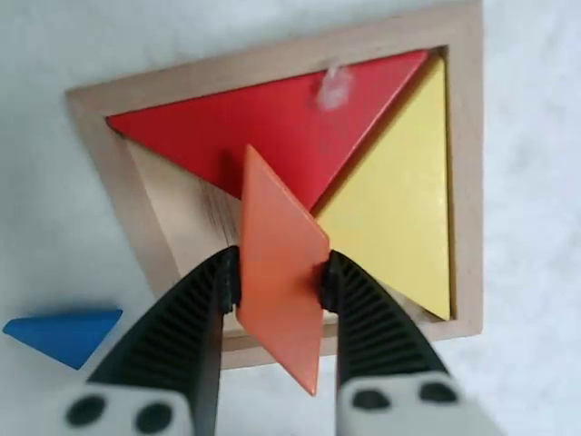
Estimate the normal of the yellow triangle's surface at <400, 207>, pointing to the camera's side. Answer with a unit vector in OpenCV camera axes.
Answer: x=-0.03, y=0.46, z=-0.89
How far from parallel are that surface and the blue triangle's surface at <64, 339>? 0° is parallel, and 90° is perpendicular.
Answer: 10°
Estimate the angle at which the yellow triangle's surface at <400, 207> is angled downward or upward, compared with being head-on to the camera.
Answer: 26° downward
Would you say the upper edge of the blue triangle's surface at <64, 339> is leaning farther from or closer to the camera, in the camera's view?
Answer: Closer to the camera
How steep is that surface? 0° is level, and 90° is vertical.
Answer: 10°
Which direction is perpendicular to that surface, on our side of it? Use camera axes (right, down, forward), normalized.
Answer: x=-0.01, y=0.31, z=-0.95
